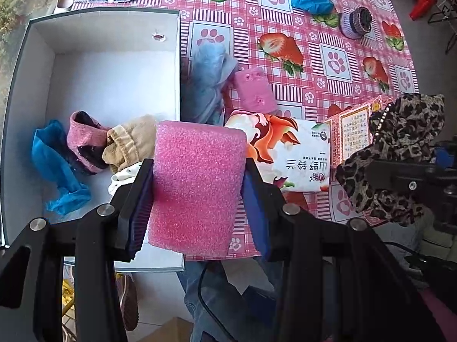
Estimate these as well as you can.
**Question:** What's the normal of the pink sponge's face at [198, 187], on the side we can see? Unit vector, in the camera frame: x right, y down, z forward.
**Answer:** (0.13, 0.28, -0.95)

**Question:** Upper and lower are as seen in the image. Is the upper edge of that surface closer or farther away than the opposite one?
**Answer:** Closer.

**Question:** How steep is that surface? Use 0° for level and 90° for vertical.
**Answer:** 17 degrees.

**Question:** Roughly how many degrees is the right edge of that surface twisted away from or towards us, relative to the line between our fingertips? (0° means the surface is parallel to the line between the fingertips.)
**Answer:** Towards by 1 degree.

